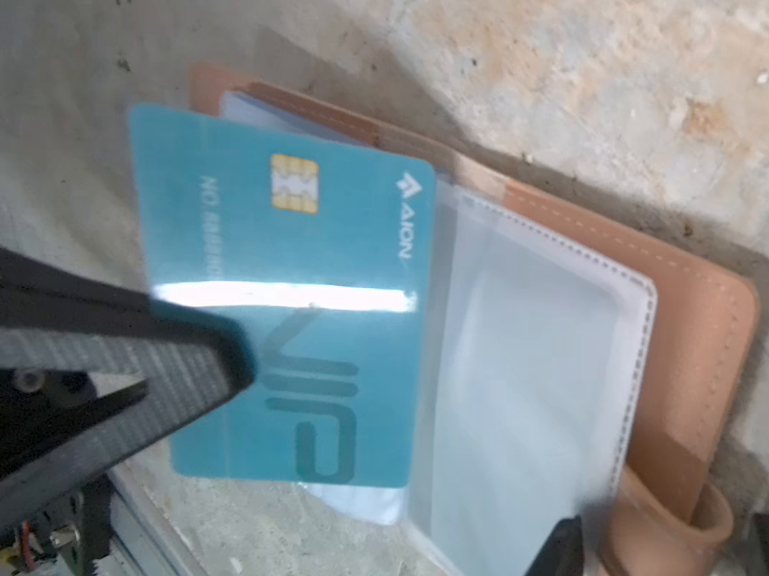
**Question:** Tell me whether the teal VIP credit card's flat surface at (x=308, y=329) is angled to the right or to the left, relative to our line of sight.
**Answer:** left

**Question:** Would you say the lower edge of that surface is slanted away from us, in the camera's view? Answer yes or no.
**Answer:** yes

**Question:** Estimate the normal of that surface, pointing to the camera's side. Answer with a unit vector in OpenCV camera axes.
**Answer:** [-0.43, 0.39, -0.81]

